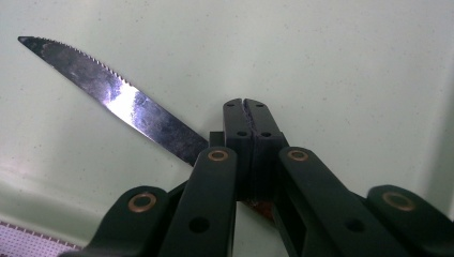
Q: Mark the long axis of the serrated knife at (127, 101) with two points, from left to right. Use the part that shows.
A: (25, 29) and (201, 154)
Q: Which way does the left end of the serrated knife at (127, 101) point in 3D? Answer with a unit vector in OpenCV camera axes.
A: [-0.81, -0.59, -0.03]
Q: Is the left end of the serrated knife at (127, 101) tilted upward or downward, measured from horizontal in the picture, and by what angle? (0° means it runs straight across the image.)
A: Up by 36 deg
